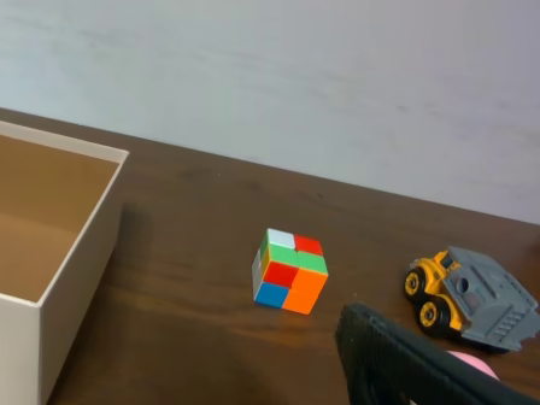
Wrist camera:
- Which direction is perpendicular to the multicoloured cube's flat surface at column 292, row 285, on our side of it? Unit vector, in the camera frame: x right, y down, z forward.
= [0.08, 0.51, -0.86]
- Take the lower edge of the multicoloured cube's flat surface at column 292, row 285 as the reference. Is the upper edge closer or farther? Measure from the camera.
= Closer
